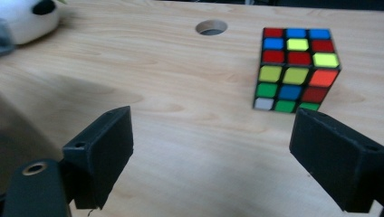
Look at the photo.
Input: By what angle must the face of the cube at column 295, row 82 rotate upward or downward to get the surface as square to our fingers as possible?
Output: turn it 31° upward
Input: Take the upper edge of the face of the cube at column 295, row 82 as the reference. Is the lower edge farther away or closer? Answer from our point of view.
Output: farther away
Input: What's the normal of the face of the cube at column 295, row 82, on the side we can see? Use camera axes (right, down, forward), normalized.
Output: (-0.23, 0.73, -0.64)
